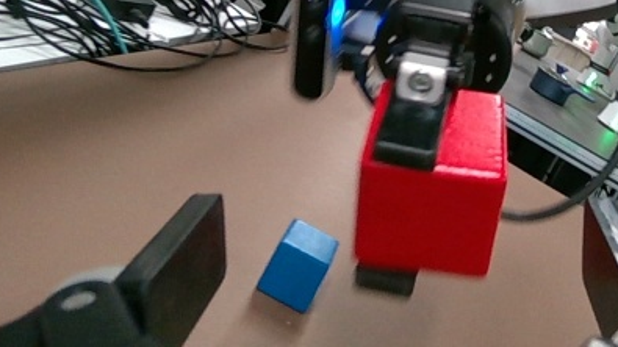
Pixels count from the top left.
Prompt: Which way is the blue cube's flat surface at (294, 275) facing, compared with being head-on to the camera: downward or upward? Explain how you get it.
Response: Normal (right, down, forward): [-0.28, 0.34, -0.90]
Result: down

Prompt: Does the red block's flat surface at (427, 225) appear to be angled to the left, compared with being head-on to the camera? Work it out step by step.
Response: Normal (right, down, forward): [-0.29, 0.59, -0.76]
Result: yep

